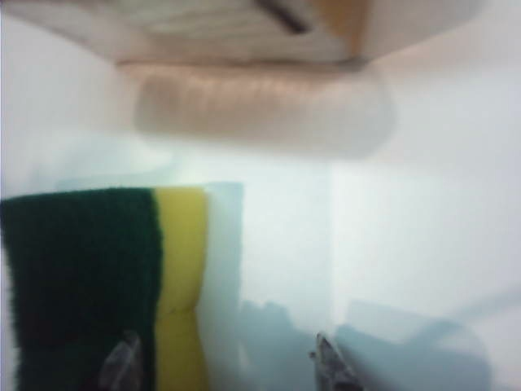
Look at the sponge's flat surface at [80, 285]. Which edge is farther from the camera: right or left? the left edge
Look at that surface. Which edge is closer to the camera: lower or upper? the upper edge
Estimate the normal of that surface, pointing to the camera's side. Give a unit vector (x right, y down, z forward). x=-0.38, y=0.07, z=-0.92
